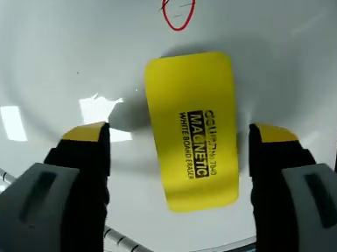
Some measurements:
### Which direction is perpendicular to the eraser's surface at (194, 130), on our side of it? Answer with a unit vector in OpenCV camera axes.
[-0.06, 0.31, -0.95]

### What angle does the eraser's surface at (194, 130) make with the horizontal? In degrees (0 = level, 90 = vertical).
1 degree

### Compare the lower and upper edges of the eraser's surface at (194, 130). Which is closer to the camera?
upper

